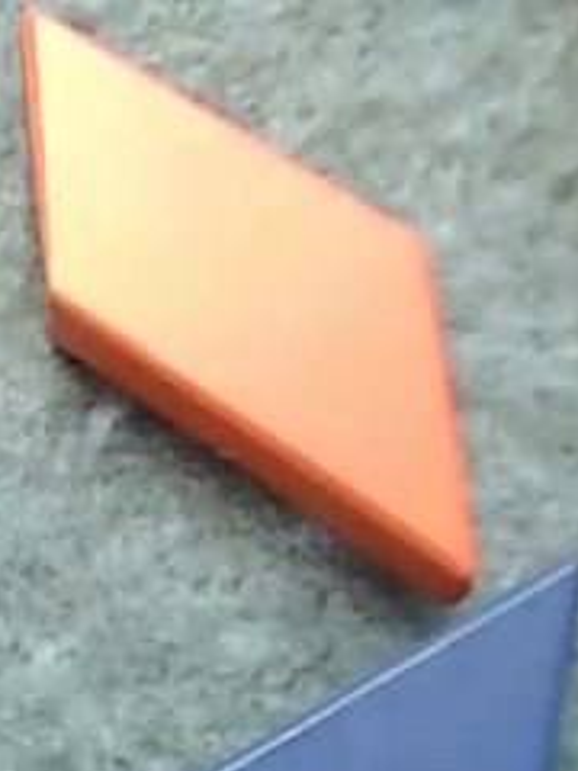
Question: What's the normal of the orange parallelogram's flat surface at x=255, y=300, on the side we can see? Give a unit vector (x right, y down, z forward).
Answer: [0.14, -0.43, -0.89]

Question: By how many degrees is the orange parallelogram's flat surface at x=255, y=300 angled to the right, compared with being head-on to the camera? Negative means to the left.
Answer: 7

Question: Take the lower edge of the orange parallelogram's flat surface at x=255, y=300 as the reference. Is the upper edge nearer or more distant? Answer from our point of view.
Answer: more distant

